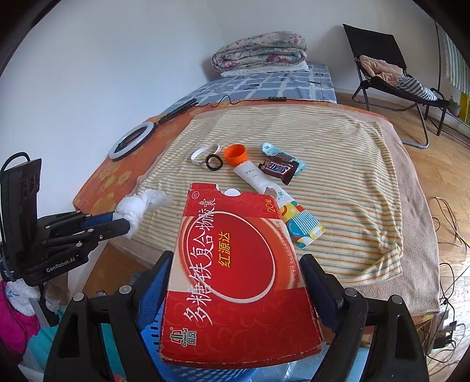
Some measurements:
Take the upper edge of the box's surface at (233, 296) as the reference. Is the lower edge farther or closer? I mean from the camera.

closer

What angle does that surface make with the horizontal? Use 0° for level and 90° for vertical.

24 degrees

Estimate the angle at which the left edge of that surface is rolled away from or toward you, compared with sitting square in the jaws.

6 degrees toward me

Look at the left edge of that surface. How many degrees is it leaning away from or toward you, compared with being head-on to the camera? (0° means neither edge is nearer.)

6 degrees toward me

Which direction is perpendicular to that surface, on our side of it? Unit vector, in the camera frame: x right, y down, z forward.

x=0.10, y=-0.82, z=-0.56

